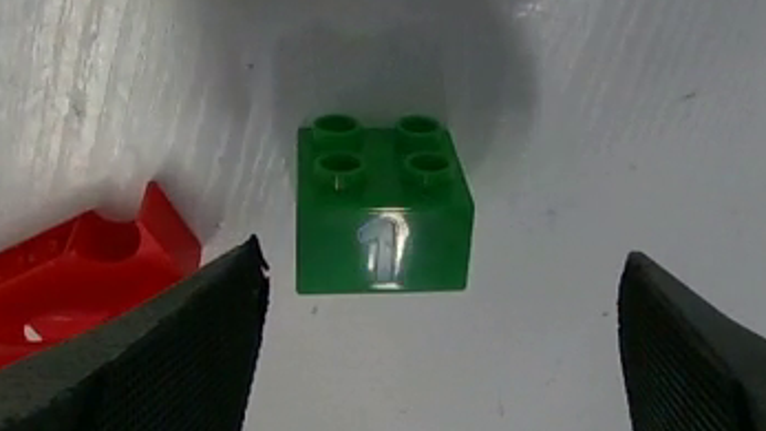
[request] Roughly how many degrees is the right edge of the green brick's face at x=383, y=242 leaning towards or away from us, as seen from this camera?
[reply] 4° away
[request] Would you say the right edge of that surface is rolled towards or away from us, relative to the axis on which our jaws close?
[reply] away
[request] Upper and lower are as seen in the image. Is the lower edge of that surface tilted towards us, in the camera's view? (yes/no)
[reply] no
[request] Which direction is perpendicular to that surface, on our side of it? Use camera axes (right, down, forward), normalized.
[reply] [0.06, 0.46, -0.88]
